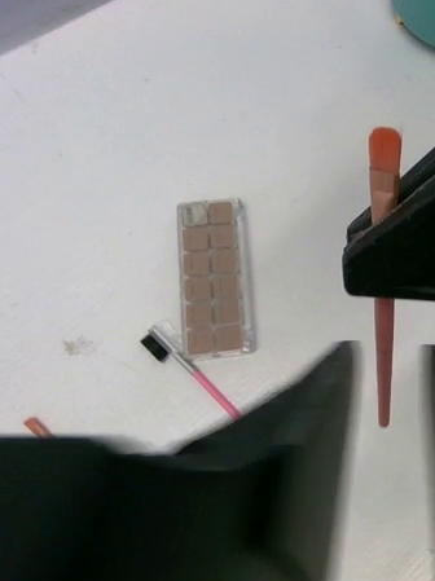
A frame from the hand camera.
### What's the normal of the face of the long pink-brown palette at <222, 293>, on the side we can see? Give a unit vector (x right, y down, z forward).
(-0.18, -0.29, -0.94)

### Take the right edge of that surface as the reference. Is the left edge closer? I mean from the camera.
No

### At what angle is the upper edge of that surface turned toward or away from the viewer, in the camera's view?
Away from the viewer by 17 deg

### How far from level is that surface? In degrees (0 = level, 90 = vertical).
1 deg

